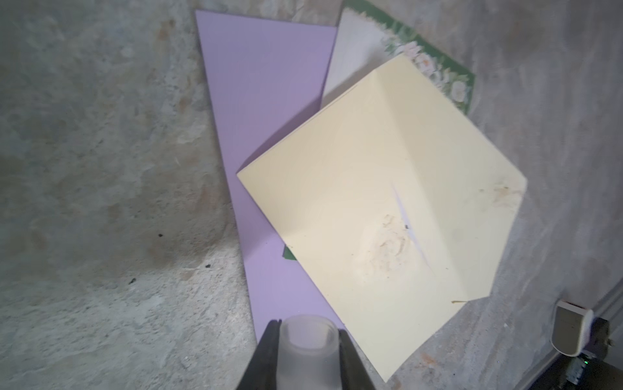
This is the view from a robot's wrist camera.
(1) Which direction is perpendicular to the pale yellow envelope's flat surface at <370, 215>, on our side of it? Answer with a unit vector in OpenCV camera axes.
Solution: x=0.35, y=0.14, z=-0.93
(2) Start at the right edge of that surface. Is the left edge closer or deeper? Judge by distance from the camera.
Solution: Closer
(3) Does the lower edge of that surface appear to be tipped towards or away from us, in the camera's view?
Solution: Away
